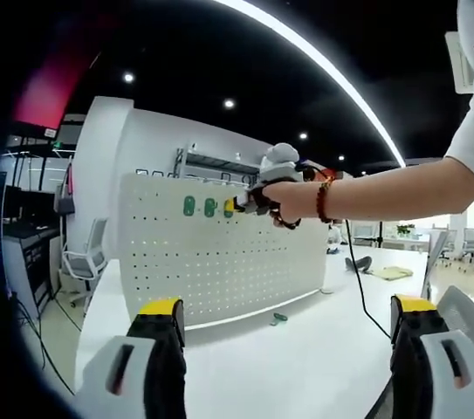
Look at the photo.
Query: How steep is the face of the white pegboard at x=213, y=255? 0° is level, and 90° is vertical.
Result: 90 deg
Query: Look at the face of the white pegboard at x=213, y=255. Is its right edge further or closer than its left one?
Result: Further
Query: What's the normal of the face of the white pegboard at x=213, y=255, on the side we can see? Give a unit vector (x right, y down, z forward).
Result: (0.48, 0.01, -0.88)
